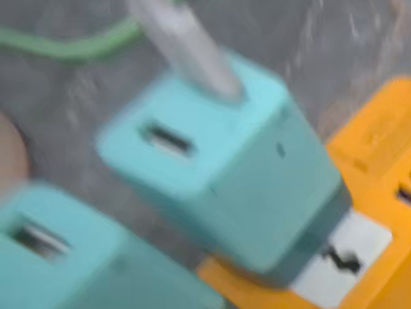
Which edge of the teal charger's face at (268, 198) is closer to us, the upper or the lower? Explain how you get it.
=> Normal (right, down, forward): x=0.62, y=0.29, z=-0.73
Result: The upper edge
